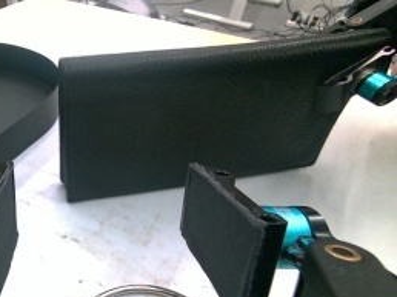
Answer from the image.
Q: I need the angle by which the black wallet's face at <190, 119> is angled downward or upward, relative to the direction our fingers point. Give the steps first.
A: Normal (right, down, forward): x=0.46, y=0.54, z=-0.70
Fingers: x=-0.34, y=-0.20, z=0.92
Result: Down by 22 degrees
